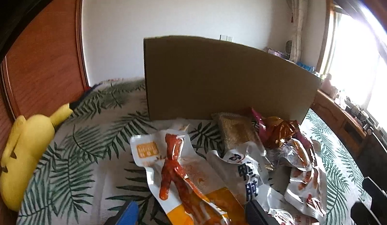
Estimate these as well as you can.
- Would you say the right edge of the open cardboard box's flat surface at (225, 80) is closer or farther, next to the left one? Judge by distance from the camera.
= farther
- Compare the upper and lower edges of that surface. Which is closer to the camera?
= the upper edge
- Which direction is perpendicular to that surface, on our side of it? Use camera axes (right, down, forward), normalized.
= [0.13, 0.54, -0.83]
